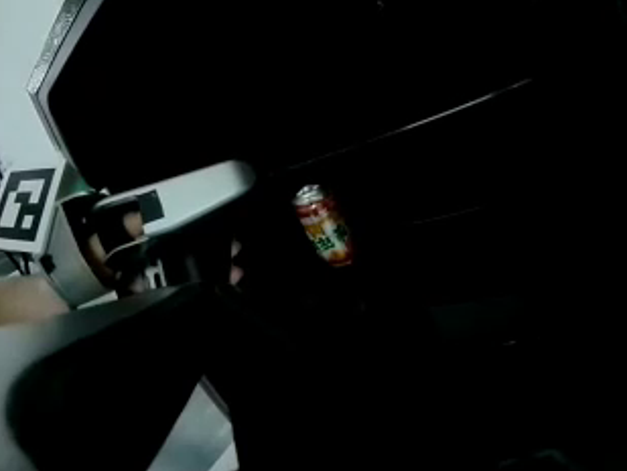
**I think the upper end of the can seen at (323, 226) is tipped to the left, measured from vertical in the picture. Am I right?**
Yes.

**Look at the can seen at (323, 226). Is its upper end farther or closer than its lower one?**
Closer.

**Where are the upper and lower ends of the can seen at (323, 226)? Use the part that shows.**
(302, 187) and (345, 267)

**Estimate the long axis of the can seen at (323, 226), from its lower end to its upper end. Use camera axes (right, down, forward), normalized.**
(-0.44, -0.80, -0.41)

